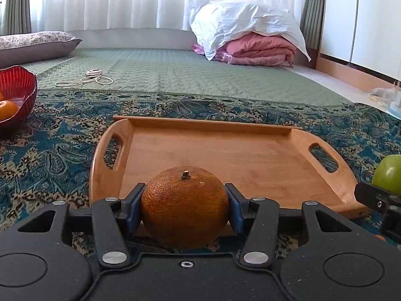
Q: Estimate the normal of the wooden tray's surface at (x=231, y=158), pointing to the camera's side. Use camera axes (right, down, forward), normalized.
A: (0.12, -0.86, -0.50)
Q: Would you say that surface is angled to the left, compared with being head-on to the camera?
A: no
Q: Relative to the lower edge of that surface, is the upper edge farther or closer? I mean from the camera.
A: farther
